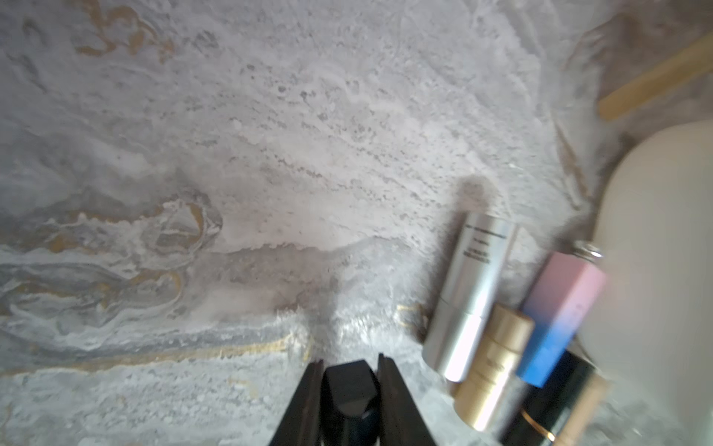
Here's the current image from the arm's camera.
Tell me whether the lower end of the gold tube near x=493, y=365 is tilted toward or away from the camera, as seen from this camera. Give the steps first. Ends: lower x=468, y=425; upper x=515, y=310
Axis, upper to lower (right, down, forward): [-0.30, 0.95, 0.11]
Result: Away.
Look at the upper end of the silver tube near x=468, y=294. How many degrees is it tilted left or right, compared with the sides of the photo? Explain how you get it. Ends: upper x=493, y=216; lower x=441, y=375
Result: Right by 18 deg.
